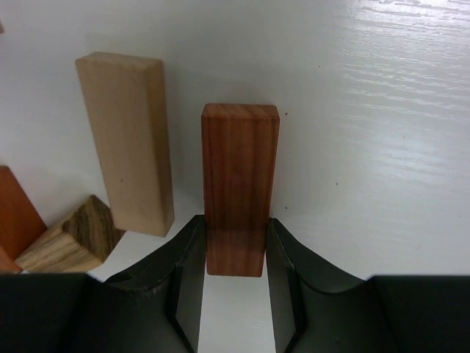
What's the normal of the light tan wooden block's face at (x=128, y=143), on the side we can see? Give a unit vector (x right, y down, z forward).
x=-0.21, y=0.54, z=-0.82
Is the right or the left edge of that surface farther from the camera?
the left edge
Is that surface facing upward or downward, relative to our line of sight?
downward
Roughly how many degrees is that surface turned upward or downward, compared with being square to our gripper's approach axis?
15 degrees upward
